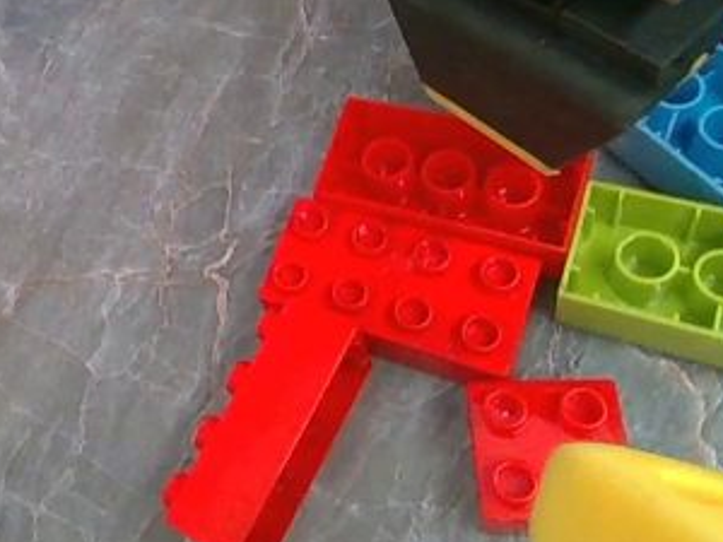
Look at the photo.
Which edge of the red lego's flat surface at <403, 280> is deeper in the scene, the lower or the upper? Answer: upper
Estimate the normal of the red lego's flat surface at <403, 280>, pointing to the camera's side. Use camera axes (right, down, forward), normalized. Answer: [-0.09, -0.36, -0.93]
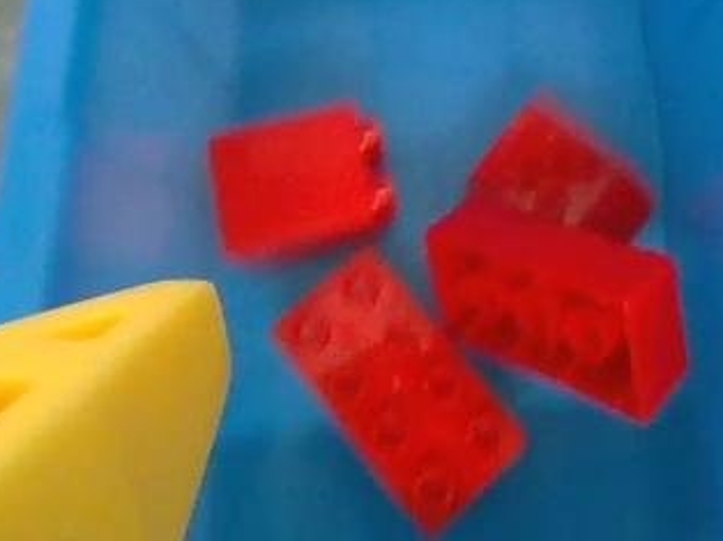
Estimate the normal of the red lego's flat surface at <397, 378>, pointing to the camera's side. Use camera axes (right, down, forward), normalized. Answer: [-0.18, -0.18, -0.97]
